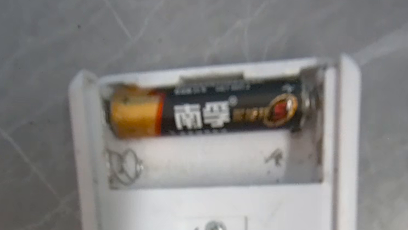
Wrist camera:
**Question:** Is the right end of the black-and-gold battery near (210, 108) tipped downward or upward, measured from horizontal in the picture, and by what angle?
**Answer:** upward by 4 deg

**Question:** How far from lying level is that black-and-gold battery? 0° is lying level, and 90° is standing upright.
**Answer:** 4 deg

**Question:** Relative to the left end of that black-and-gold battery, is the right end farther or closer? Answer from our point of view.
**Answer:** closer

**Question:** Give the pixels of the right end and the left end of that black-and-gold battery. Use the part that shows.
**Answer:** (313, 100) and (106, 116)

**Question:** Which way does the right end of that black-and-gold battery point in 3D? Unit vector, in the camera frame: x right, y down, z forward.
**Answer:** (0.98, -0.08, -0.20)

